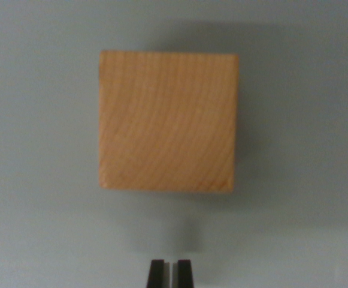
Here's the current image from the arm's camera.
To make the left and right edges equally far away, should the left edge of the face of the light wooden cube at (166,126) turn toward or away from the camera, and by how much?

turn it toward the camera by 1°

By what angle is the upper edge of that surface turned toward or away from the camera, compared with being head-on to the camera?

toward by 1°

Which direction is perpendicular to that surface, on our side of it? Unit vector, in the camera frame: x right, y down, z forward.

(0.00, 0.06, -1.00)

